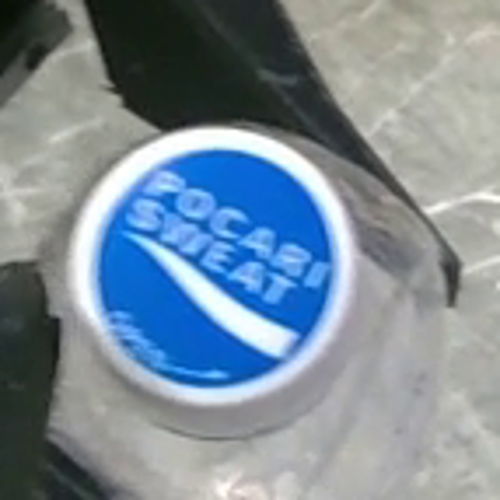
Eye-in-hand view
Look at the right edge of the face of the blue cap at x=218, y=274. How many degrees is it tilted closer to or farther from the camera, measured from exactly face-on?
Closer to the camera by 5°
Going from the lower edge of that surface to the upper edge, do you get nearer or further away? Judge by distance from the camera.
Further away
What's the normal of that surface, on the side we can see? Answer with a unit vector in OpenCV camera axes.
(-0.07, -0.18, -0.98)
